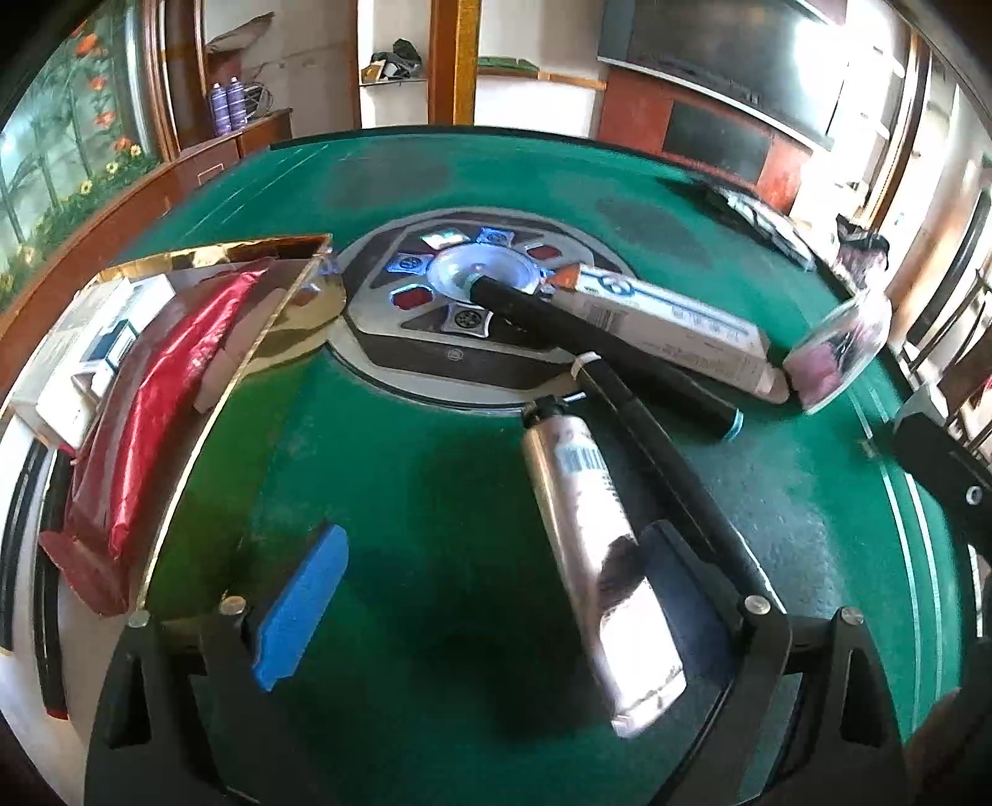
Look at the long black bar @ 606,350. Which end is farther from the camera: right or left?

Left.

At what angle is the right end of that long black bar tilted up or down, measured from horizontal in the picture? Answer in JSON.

{"direction": "down", "degrees": 28}

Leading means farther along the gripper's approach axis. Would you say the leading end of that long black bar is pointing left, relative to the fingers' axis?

Yep.

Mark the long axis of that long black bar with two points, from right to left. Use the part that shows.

739,429 and 466,282

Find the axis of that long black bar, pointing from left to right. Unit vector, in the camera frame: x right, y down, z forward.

[0.82, 0.49, -0.31]

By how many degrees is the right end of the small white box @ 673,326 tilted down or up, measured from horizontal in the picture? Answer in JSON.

{"direction": "down", "degrees": 24}

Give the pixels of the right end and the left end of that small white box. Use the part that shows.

793,386 and 547,278

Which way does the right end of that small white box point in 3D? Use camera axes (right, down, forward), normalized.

[0.94, 0.34, -0.10]

